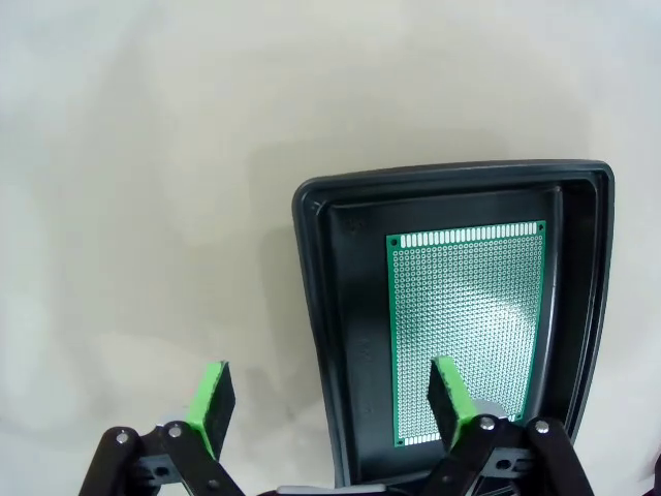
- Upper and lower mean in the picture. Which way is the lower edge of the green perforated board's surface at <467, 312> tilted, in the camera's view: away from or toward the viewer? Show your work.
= Normal (right, down, forward): (0.04, 0.24, -0.97)
Result: away from the viewer
